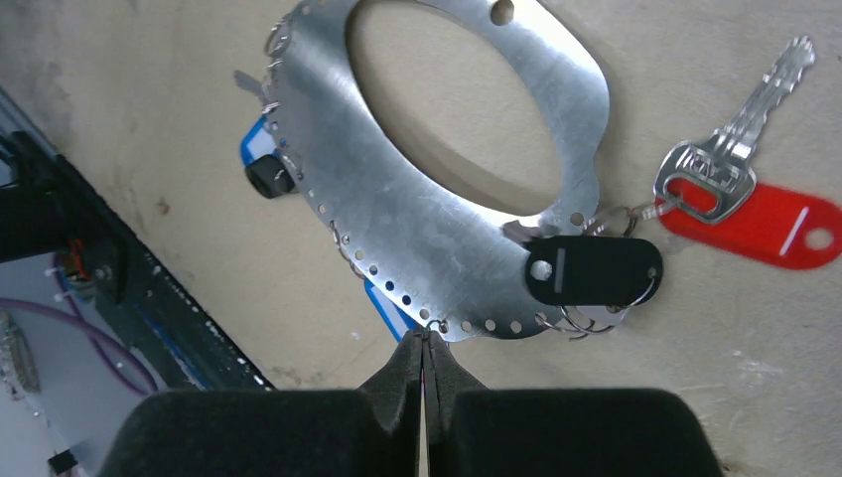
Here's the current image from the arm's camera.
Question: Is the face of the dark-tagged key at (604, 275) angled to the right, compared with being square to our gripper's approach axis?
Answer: nope

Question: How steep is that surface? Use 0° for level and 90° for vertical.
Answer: 21 degrees

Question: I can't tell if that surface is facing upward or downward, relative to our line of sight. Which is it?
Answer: down

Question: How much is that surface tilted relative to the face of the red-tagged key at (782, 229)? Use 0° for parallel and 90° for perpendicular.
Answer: 16 degrees

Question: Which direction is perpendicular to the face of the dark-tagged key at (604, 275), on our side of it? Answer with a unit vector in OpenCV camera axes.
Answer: [-0.24, 0.15, -0.96]

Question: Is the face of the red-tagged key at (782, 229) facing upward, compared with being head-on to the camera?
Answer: nope

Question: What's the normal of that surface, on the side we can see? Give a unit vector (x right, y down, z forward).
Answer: [-0.48, 0.23, -0.85]

